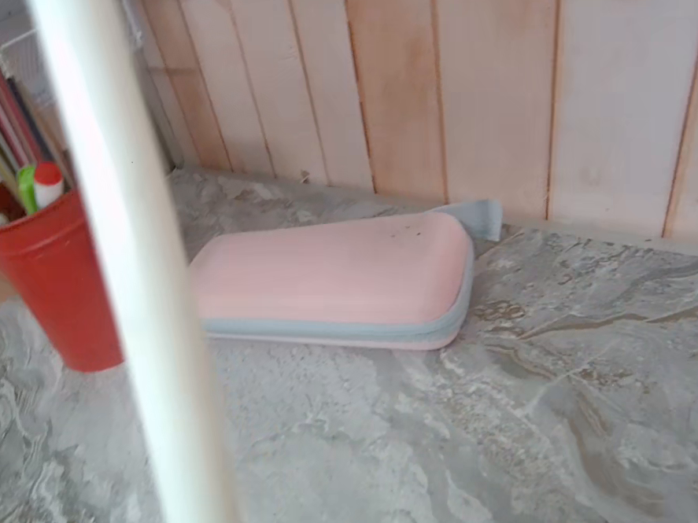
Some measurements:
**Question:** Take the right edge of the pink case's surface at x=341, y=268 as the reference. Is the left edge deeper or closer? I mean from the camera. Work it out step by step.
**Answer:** Normal (right, down, forward): [-0.28, -0.62, -0.73]
Result: Deeper.

